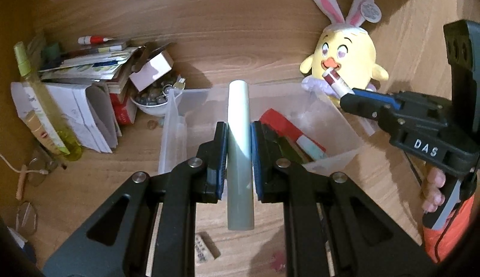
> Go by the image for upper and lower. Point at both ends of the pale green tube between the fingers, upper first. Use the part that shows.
(x=239, y=79) and (x=240, y=231)
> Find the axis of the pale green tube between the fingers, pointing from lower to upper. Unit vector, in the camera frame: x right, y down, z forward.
[-0.01, -0.95, 0.30]
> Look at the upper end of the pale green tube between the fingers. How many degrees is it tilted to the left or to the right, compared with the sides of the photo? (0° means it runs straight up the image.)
0°
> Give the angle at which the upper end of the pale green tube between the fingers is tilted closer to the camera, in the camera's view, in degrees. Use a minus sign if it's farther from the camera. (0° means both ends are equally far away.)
-14
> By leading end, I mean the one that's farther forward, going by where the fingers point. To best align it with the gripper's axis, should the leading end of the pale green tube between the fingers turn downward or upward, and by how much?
turn it down by 40°
